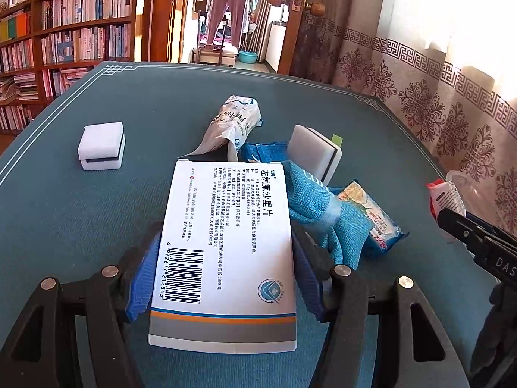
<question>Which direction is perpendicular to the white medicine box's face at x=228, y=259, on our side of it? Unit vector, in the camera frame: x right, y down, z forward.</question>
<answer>(0.12, -0.50, -0.86)</answer>
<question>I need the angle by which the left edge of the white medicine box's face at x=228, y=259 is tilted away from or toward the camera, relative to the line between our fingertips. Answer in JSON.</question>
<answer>{"direction": "none", "degrees": 0}</answer>
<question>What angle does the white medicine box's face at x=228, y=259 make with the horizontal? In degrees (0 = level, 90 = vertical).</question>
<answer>14 degrees</answer>
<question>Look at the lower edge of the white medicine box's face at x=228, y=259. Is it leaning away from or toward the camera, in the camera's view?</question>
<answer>toward</answer>
